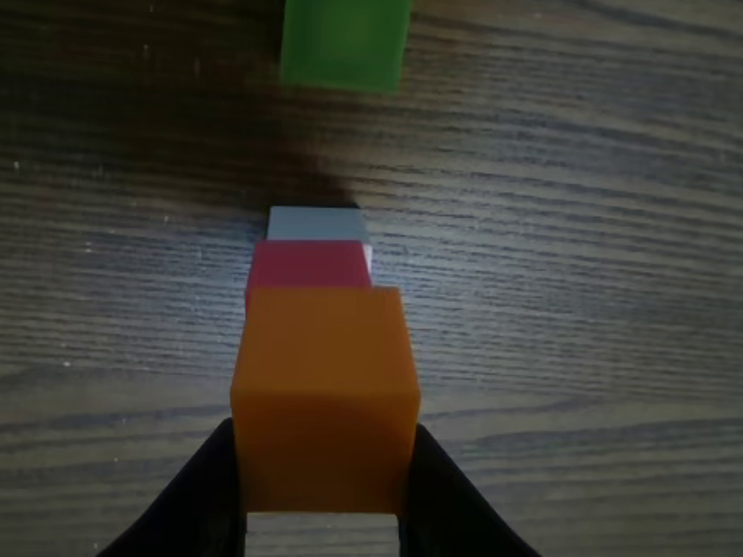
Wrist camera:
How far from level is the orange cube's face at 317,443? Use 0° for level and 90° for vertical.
5°

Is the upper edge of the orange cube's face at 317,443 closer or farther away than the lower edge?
closer

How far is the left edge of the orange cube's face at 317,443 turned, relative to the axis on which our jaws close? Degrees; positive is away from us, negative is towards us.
-1

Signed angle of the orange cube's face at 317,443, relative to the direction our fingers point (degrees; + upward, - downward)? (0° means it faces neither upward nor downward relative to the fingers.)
4

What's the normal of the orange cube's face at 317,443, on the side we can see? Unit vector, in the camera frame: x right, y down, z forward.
[0.04, 0.43, -0.90]

